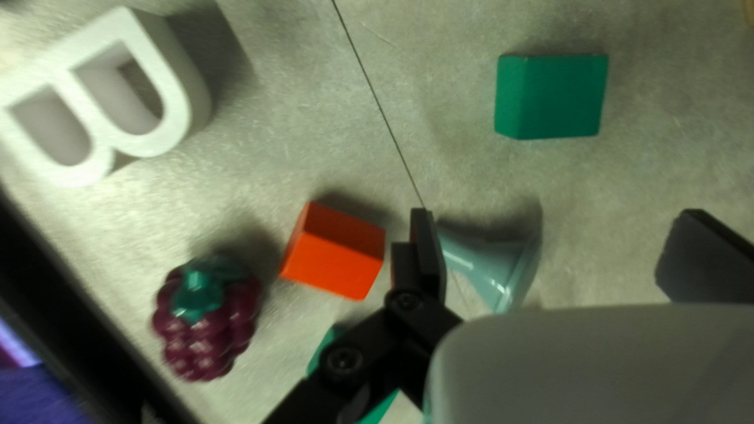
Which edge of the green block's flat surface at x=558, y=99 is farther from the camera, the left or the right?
The right edge.
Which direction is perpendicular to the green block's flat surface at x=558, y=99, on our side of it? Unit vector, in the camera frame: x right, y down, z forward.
(0.13, 0.30, -0.95)
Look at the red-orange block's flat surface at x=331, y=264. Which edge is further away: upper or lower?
The lower edge.
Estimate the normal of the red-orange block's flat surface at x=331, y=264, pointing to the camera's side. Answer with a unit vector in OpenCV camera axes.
(0.11, 0.36, -0.92)
